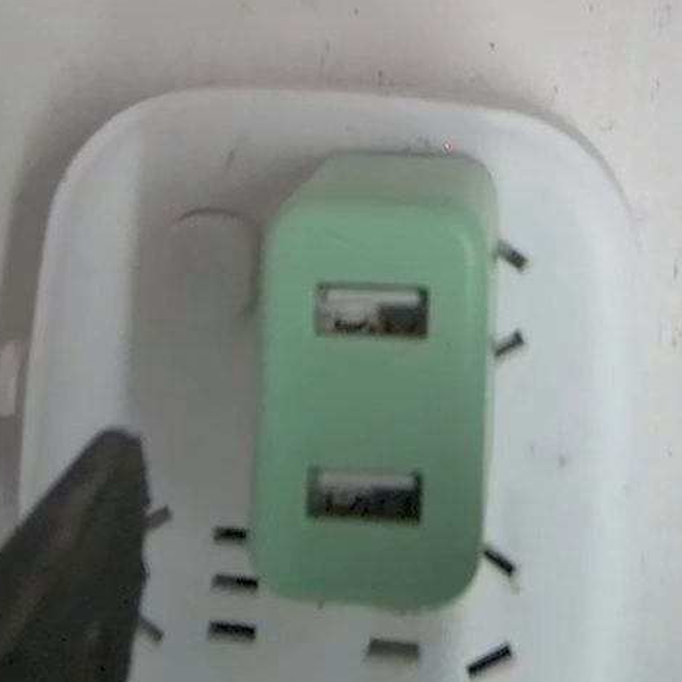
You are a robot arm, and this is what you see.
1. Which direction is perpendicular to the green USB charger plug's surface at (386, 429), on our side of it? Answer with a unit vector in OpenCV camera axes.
(-0.15, 0.30, -0.94)
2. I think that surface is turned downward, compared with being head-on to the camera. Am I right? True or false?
True.
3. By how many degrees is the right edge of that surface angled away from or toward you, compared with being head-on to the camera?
6 deg toward me.
